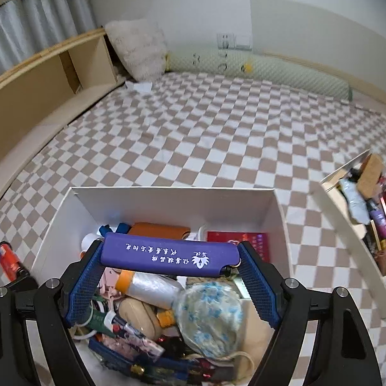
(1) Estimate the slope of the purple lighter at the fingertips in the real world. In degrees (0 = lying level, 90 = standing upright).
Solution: 11°.
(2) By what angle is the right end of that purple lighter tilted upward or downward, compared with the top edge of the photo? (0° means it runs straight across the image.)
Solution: Down by 5°.
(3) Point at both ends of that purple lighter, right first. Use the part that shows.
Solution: 240,260 and 100,248
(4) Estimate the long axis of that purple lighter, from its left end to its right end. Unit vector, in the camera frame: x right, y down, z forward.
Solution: (0.99, 0.08, 0.07)
